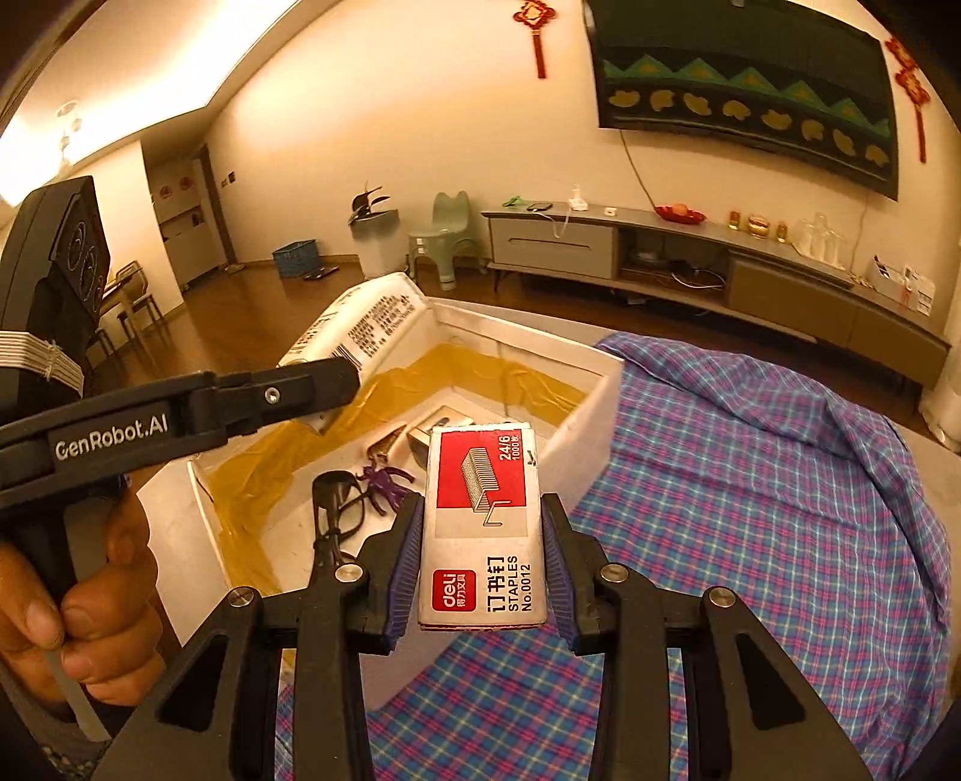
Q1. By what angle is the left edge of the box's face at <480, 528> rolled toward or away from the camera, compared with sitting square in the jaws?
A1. Away by 5°.

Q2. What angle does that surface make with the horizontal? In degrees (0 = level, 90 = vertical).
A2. 13°.

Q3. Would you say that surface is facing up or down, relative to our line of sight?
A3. Up.

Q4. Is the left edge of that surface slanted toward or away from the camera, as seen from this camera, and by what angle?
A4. Away by 5°.

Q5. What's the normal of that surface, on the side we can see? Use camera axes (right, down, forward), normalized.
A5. (-0.08, -0.64, -0.76)

